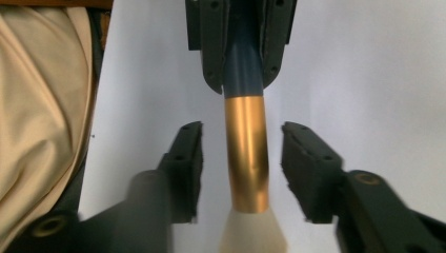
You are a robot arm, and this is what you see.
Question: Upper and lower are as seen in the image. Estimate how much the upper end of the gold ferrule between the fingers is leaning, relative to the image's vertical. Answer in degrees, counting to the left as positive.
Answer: 5

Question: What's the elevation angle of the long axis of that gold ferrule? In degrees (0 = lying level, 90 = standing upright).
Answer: 11 degrees

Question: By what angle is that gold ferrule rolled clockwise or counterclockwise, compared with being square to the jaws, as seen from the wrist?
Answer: 6 degrees counterclockwise

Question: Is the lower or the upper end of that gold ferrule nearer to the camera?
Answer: the upper end

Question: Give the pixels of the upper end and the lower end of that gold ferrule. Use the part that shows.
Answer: [242, 96] and [252, 212]

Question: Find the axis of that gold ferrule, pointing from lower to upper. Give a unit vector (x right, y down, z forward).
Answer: (-0.09, -0.99, -0.08)

